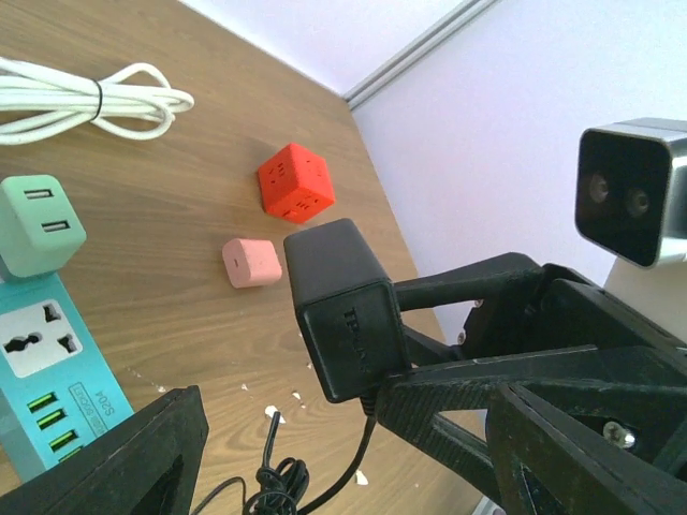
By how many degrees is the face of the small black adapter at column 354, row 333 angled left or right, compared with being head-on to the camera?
Right by 13°.
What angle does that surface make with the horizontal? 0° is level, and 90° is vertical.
65°.
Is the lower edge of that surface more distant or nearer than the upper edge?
More distant.
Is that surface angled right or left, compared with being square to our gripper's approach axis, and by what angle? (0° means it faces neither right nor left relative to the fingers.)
Right by 10°.
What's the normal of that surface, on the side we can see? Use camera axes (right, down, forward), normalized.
x=0.18, y=0.37, z=-0.91
